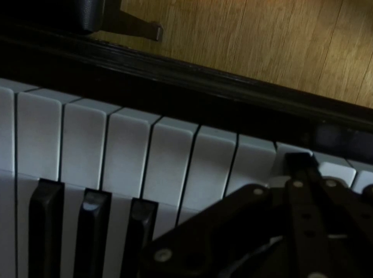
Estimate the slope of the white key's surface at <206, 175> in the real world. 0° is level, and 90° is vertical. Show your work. Normal (right, down, forward): (-0.18, 0.30, -0.94)
Up: (-0.18, 0.30, -0.94)
Result: 0 degrees
